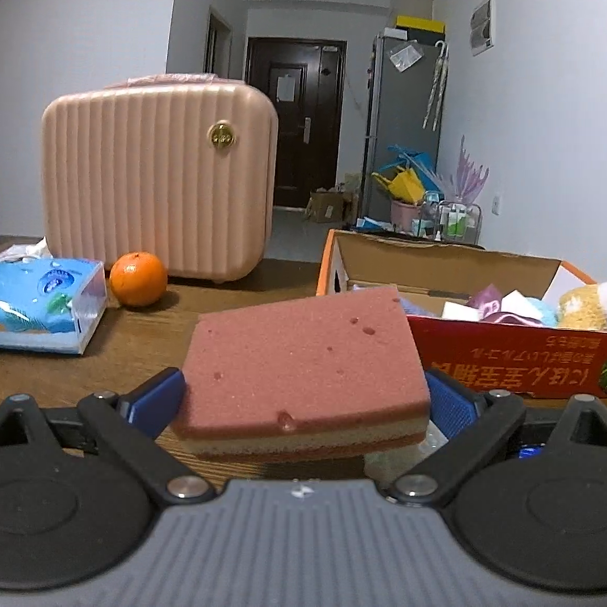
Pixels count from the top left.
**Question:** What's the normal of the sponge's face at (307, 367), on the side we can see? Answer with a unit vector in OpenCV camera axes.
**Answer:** (-0.16, -0.74, -0.65)

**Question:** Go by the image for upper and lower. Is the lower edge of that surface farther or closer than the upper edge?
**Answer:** Closer

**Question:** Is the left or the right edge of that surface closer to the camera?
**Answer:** Right

